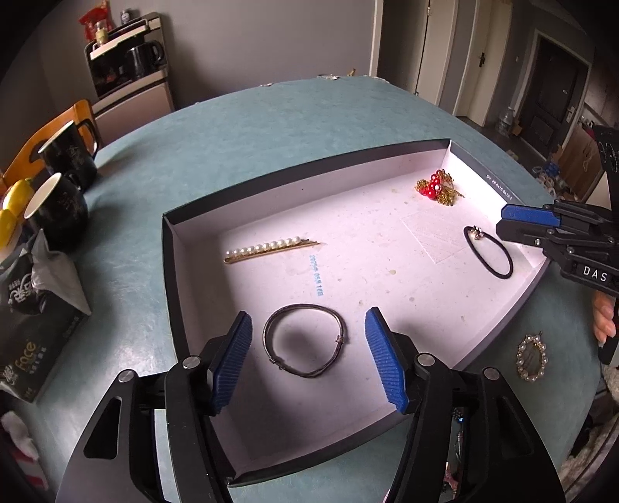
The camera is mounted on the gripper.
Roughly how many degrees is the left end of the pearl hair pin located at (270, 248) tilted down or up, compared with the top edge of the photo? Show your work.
Ends: left (223, 258); right (317, 238)
Result: 12° down
